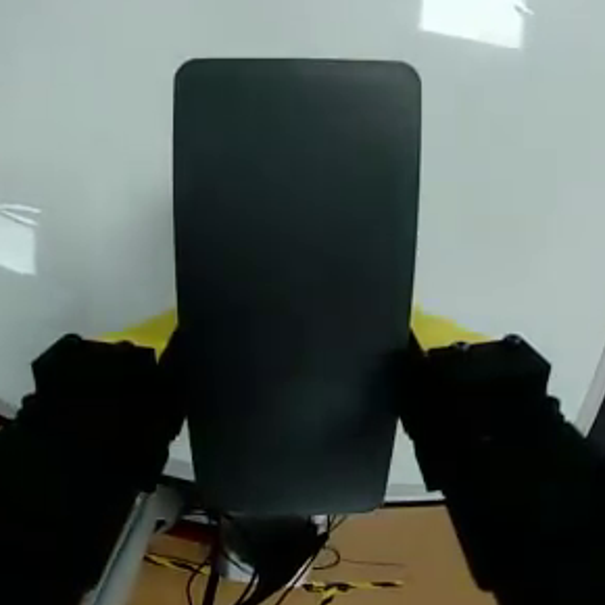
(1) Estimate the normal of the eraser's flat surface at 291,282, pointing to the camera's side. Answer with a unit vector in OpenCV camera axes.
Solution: x=0.04, y=0.37, z=-0.93
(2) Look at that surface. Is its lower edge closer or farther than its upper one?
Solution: farther
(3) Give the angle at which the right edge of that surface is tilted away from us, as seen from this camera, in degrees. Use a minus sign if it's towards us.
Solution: 1
